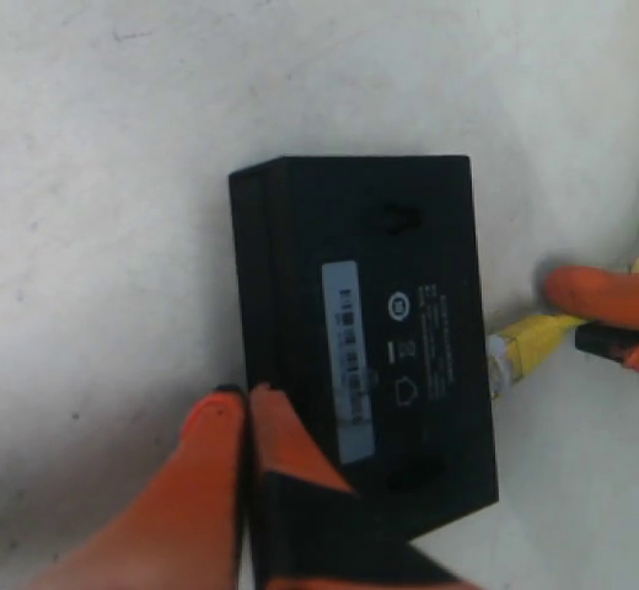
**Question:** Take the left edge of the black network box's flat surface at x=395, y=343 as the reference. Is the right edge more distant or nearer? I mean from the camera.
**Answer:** more distant

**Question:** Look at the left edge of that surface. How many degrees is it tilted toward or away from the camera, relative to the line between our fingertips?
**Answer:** toward the camera by 30 deg

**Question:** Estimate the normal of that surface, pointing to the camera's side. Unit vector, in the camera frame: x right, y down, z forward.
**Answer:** [0.60, 0.01, -0.80]

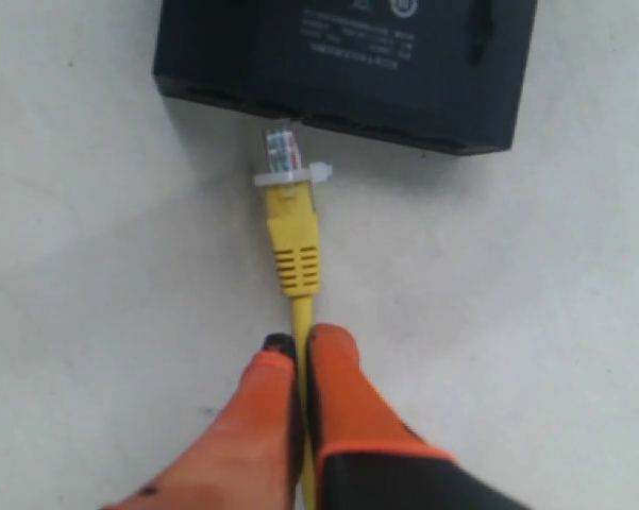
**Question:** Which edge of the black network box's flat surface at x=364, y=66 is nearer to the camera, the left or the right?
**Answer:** the left edge

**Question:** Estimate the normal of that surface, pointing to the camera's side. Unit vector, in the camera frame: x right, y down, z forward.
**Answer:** [0.23, 0.15, -0.96]

